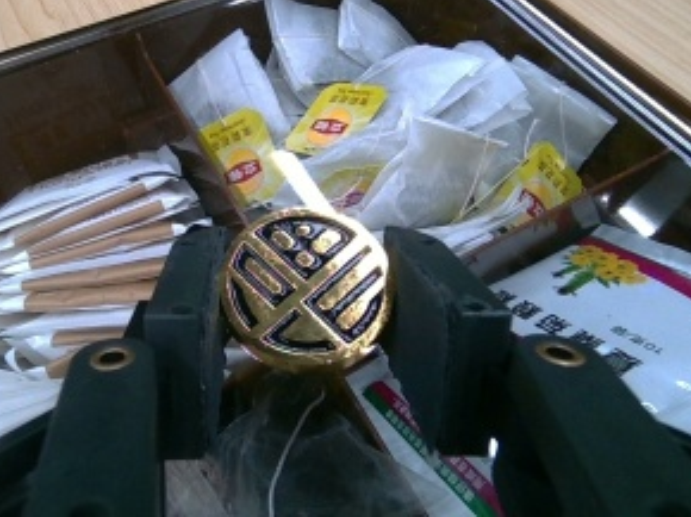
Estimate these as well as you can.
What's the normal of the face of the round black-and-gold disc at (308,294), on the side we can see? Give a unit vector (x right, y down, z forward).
[0.08, -0.50, -0.86]
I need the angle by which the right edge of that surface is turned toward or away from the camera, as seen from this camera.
Away from the camera by 2 degrees
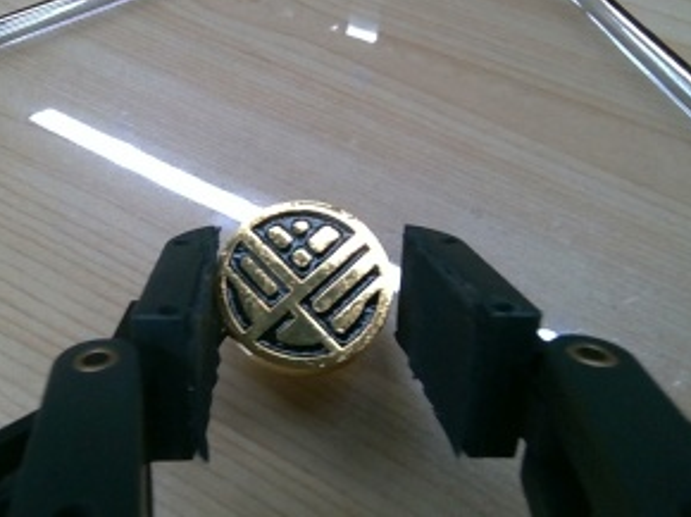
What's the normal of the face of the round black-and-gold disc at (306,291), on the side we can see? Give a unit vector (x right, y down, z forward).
[0.05, -0.33, -0.94]
